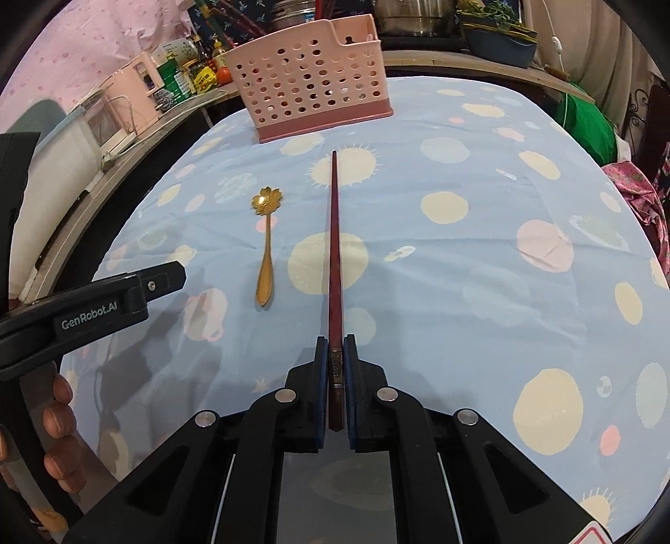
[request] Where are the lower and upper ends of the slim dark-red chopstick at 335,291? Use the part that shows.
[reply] 336,432 and 334,150
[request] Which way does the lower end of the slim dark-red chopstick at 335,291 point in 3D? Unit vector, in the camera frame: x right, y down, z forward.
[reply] (0.01, 0.77, -0.63)
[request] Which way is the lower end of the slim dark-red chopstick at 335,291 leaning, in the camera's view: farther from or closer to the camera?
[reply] closer
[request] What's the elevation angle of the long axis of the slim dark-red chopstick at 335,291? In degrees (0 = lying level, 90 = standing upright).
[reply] 4 degrees
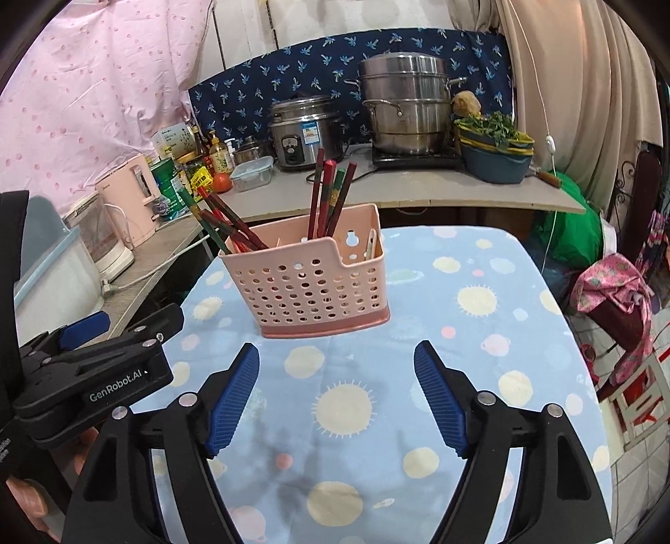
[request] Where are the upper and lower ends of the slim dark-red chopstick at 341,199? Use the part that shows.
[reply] 354,162 and 328,236
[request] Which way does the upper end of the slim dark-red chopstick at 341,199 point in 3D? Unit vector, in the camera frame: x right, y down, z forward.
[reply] (0.28, -0.72, -0.64)
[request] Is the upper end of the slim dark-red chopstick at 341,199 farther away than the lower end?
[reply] no
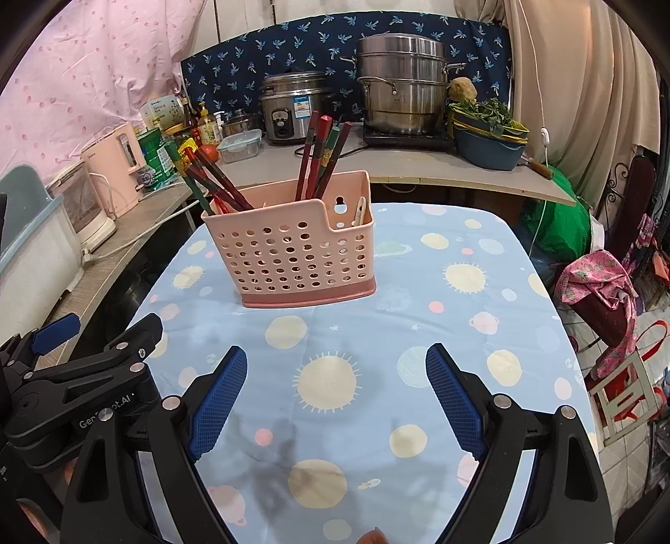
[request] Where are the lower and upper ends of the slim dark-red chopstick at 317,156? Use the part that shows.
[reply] 308,198 and 326,115
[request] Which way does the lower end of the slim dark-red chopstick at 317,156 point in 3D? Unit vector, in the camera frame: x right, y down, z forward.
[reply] (-0.20, 0.44, 0.88)
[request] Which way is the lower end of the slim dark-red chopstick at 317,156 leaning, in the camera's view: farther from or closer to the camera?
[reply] farther
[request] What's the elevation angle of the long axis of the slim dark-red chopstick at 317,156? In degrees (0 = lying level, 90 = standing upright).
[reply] 63 degrees
